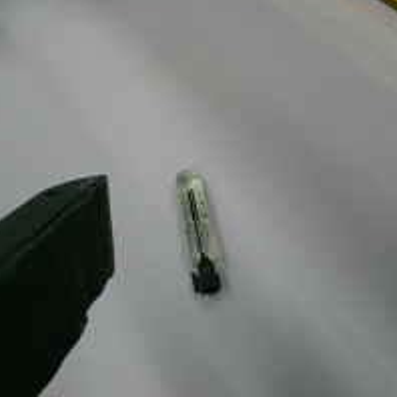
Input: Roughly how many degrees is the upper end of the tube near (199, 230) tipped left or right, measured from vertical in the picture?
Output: 12 degrees left.
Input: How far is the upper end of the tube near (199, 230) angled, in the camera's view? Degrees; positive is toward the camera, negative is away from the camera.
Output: -28
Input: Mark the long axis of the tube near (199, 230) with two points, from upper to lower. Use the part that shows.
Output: (186, 170) and (213, 292)
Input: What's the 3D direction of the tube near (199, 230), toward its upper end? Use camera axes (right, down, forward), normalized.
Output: (-0.19, -0.83, 0.52)
